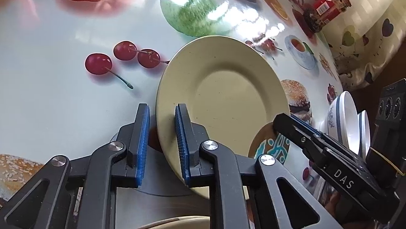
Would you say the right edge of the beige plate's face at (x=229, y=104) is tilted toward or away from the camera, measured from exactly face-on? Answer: away
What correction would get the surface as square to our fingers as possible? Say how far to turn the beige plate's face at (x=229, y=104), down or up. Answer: turn it 39° down
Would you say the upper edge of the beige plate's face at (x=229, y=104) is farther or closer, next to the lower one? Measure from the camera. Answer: farther
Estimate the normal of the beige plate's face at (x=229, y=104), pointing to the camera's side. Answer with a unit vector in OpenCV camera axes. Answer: (0.50, -0.14, -0.86)
